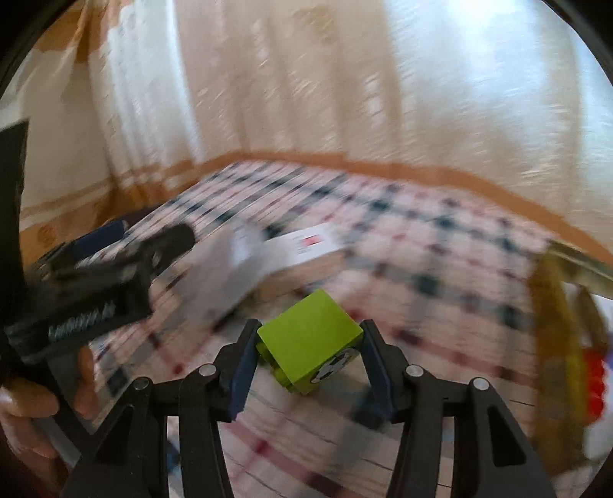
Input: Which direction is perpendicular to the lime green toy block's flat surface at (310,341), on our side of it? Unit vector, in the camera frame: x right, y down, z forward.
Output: [-0.12, -0.67, -0.74]
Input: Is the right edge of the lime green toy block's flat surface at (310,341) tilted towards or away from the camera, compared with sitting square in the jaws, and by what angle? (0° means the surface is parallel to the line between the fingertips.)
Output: 7° towards
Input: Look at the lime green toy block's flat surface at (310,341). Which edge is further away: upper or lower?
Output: Upper
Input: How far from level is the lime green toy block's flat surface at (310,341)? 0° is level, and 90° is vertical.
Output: 8°
